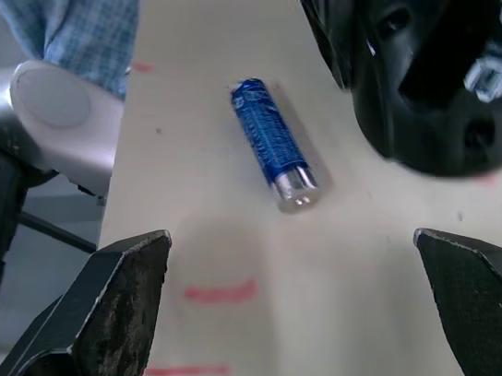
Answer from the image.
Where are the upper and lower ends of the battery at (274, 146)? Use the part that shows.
(242, 80) and (305, 208)

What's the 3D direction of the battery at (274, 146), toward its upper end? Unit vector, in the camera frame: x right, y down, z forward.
x=-0.35, y=-0.81, z=0.47

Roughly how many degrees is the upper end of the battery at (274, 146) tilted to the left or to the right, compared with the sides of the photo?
26° to the left

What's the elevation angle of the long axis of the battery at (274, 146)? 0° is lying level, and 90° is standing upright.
0°

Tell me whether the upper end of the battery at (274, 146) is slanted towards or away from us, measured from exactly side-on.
away from us

